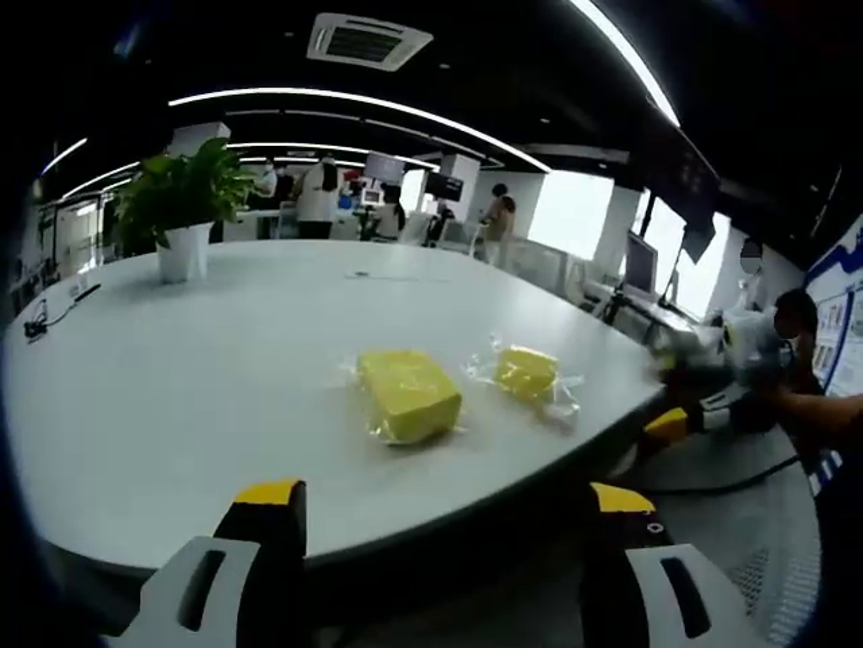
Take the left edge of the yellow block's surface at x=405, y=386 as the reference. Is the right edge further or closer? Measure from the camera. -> Further
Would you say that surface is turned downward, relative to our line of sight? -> No
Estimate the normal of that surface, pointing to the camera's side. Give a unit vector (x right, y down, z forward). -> [0.20, -0.88, -0.43]
